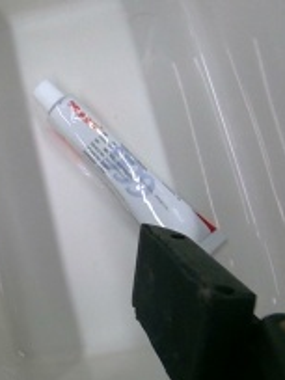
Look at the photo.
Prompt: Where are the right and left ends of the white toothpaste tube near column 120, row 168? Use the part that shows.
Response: column 211, row 253 and column 34, row 89

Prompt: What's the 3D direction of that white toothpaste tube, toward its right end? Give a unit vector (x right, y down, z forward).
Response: x=0.72, y=0.70, z=0.06

